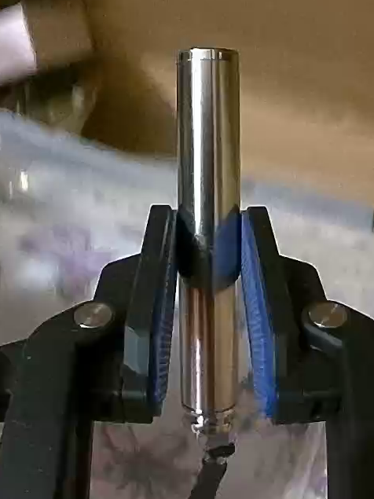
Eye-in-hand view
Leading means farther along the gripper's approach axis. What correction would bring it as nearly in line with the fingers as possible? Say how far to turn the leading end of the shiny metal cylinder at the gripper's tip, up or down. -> turn it 73 deg down
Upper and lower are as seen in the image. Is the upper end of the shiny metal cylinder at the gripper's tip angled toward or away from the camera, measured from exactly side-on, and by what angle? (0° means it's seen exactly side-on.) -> 16 deg toward
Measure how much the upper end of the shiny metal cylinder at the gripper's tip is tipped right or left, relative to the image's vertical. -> 0 deg
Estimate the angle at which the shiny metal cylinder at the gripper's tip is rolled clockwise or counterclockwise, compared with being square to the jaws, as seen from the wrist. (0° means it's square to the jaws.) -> 0 deg
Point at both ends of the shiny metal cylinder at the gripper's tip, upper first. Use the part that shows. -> <209, 48> and <209, 436>
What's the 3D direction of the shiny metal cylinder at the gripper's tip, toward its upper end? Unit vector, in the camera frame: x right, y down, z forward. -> (-0.01, -0.97, -0.25)
